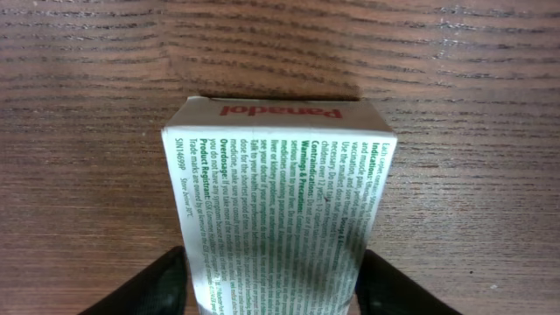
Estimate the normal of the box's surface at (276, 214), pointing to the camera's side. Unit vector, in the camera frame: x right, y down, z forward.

[0.03, 0.50, -0.87]

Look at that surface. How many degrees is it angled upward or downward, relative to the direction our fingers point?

Downward by 5 degrees

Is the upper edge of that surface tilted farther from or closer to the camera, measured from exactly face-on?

Closer to the camera

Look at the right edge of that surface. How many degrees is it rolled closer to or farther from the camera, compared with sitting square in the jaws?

Farther from the camera by 2 degrees

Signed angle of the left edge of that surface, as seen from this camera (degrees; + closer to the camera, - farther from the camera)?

1

